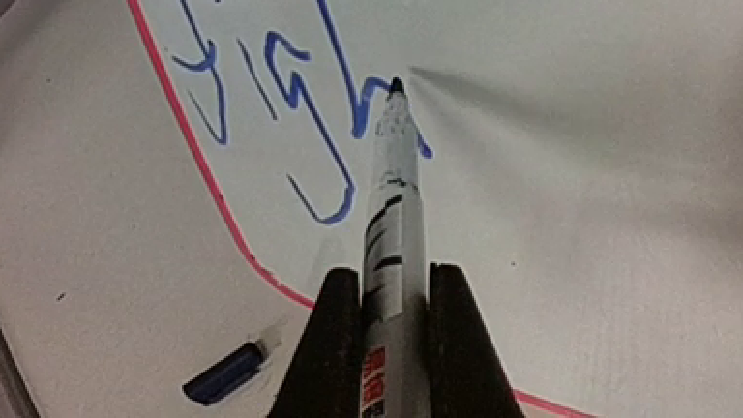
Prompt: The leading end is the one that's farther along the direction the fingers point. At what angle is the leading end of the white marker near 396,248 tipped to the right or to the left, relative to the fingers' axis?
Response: 0°

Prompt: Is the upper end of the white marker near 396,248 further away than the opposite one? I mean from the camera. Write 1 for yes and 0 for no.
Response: 1

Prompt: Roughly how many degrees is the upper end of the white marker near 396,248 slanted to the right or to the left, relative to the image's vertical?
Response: 0°

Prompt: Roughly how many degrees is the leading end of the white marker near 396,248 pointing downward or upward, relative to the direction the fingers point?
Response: 7° downward

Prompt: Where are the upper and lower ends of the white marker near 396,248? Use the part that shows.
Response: 397,80 and 394,417

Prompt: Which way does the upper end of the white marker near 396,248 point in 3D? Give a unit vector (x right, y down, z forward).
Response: x=0.04, y=-0.65, z=0.76

